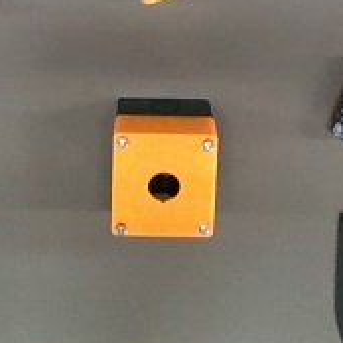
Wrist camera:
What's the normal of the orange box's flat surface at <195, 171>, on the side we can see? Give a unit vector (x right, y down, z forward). x=0.01, y=0.46, z=-0.89
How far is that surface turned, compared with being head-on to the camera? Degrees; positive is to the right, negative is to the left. 3
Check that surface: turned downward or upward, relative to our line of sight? downward
